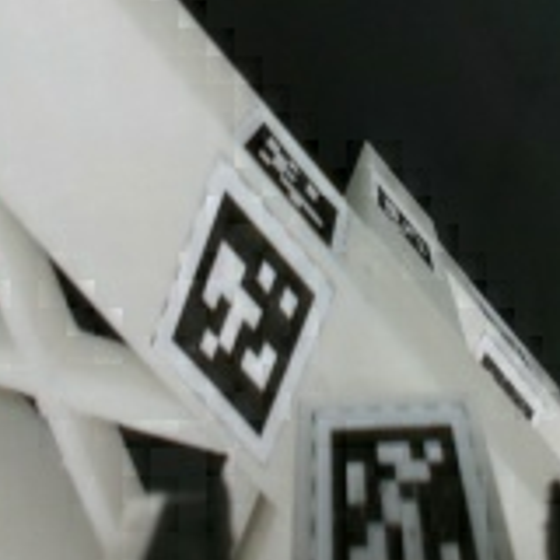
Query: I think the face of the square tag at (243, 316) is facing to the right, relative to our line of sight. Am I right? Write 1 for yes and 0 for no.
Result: 0
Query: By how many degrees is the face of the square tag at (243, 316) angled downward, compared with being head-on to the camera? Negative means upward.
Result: 17
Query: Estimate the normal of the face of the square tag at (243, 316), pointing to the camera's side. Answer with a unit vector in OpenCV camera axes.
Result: (-0.17, 0.25, -0.95)
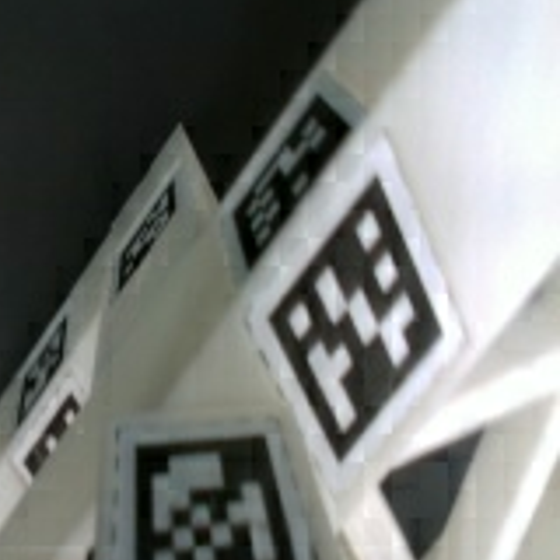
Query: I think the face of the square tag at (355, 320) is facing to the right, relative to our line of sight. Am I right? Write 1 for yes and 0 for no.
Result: 1
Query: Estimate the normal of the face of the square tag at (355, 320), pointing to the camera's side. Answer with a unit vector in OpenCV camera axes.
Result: (0.20, 0.34, -0.92)
